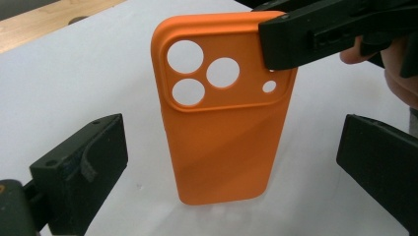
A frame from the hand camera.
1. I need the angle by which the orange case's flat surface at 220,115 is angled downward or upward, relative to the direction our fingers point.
down by 20 deg
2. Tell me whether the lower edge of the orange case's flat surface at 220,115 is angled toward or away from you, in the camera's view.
away
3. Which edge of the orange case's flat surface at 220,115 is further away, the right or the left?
right
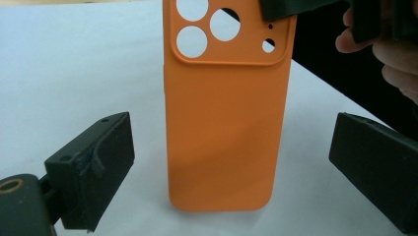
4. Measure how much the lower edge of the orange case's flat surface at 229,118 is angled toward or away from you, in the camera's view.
away by 18 deg
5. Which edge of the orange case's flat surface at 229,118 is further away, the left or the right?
right
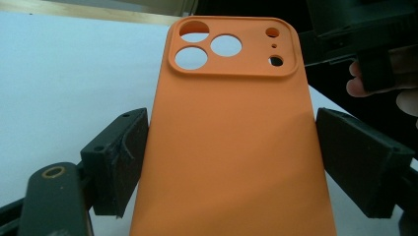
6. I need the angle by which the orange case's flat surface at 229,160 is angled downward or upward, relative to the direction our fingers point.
up by 41 deg
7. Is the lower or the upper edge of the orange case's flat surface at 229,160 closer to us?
lower
